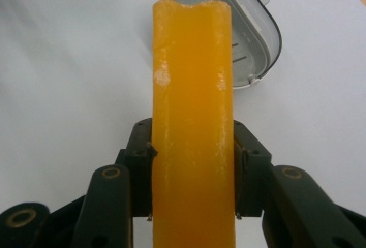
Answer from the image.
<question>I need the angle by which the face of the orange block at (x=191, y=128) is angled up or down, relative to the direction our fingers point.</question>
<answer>22° up</answer>
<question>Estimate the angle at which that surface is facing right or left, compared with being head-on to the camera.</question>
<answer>3° right</answer>
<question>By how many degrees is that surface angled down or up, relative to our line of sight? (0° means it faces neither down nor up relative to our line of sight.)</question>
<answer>3° up</answer>
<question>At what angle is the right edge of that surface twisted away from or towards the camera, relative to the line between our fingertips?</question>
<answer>3° towards the camera</answer>
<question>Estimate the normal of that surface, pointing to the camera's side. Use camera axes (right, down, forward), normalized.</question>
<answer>(0.02, -0.07, -1.00)</answer>
